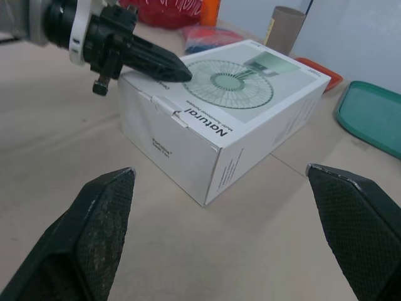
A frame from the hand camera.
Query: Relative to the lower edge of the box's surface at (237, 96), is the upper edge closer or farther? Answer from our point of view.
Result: Farther
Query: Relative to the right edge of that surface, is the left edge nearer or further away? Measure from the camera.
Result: Nearer
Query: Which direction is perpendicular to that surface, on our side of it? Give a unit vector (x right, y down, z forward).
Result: (0.14, -0.71, -0.69)
